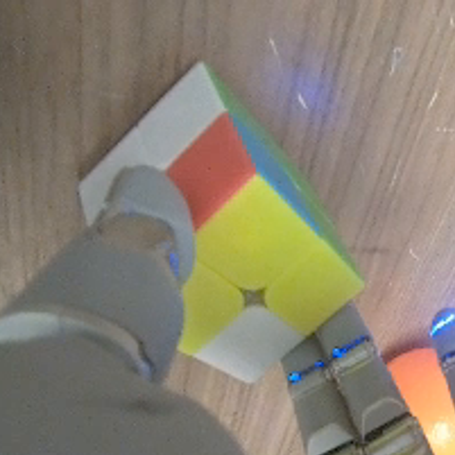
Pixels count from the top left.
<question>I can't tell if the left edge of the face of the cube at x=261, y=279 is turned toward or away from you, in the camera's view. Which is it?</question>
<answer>toward</answer>
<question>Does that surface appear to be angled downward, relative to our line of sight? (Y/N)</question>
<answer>Y</answer>
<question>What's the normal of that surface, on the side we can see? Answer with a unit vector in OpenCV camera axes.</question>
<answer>(0.15, 0.54, -0.83)</answer>
